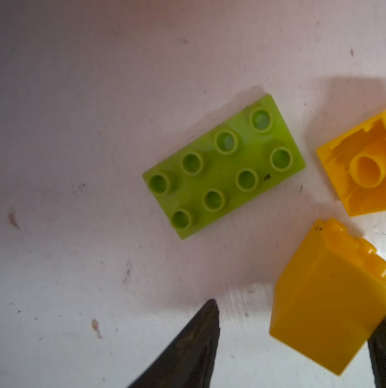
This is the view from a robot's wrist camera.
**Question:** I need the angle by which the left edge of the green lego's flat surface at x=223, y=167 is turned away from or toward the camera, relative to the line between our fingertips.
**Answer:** 1 degree away from the camera

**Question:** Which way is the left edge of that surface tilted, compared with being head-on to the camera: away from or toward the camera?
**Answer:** Away from the camera

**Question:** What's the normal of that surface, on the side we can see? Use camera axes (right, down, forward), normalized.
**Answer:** x=-0.40, y=0.18, z=-0.90

